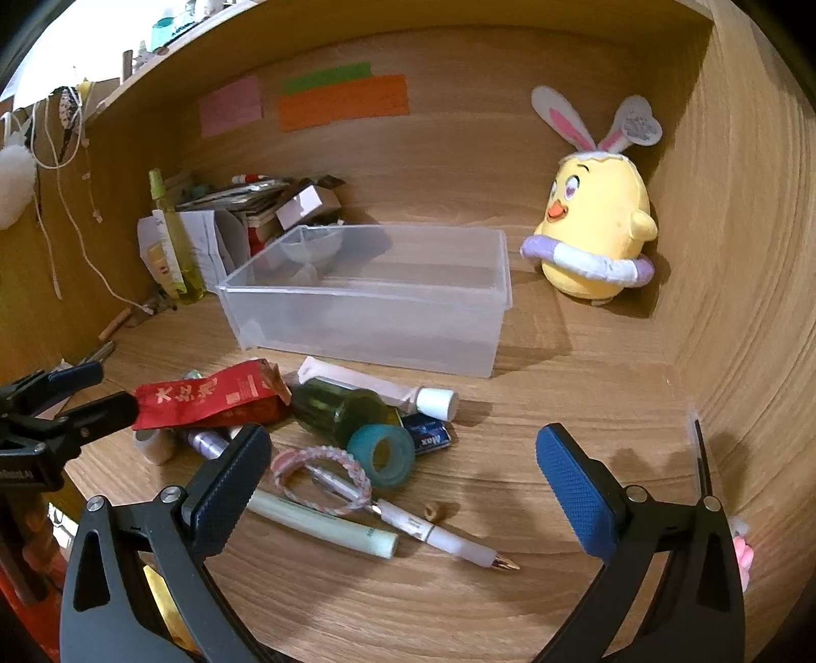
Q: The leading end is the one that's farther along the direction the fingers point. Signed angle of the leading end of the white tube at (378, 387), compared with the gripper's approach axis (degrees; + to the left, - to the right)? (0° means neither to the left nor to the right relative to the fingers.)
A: 57
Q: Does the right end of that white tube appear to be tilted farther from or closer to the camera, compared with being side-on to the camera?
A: closer
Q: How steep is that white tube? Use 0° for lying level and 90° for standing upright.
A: 6 degrees
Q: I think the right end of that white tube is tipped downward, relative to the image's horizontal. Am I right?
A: yes
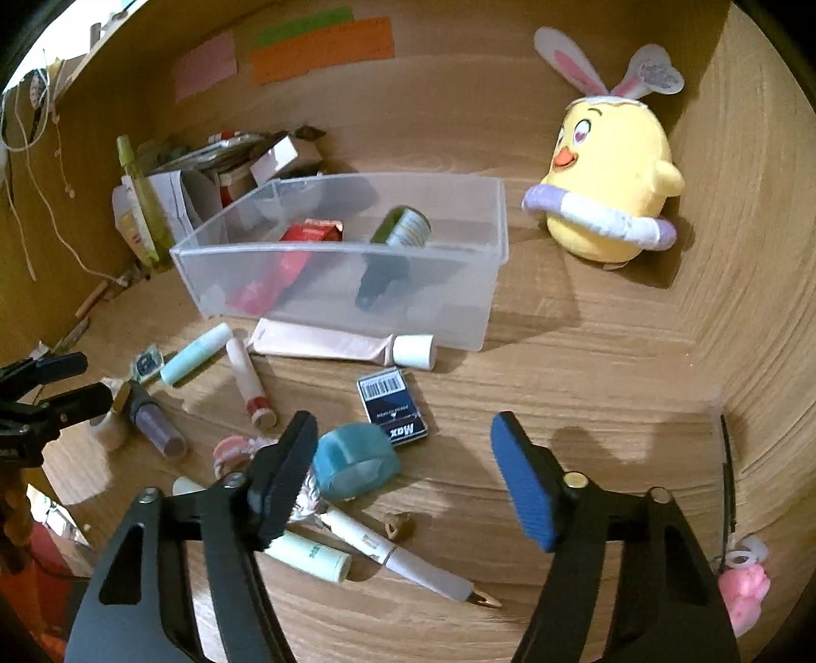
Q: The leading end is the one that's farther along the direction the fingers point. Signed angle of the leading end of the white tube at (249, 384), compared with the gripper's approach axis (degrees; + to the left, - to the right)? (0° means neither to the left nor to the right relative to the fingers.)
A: 39
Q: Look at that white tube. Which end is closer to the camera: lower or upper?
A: lower
